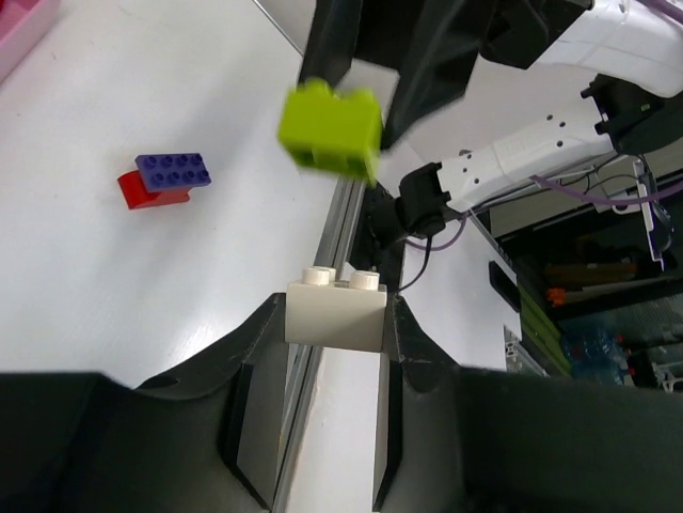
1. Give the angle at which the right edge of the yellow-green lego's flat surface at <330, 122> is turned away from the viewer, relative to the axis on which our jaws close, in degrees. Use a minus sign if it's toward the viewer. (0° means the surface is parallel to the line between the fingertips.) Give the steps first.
Normal (right, down, forward): (-0.13, -0.07, -0.99)
Line between the fingertips: (1.00, 0.01, -0.01)
Result: -7
